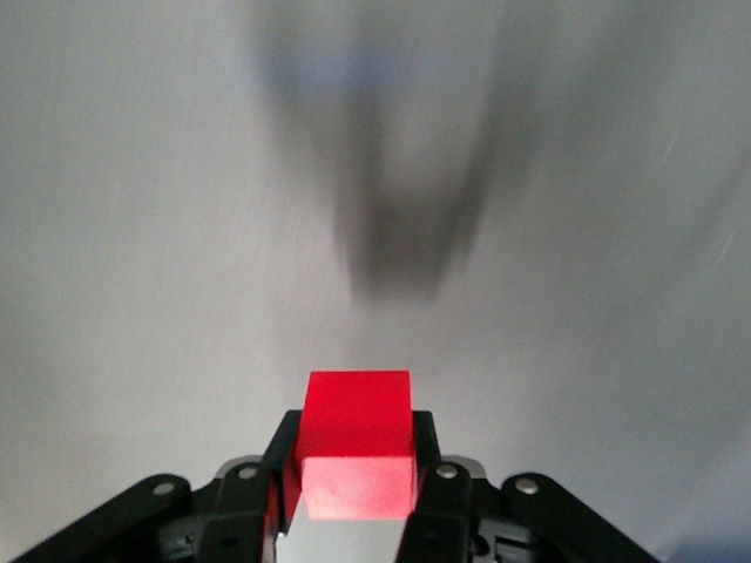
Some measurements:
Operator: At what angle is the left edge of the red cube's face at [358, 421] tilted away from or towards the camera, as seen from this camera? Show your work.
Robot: Normal (right, down, forward): x=-0.01, y=-0.81, z=-0.58
Result: 3° away from the camera
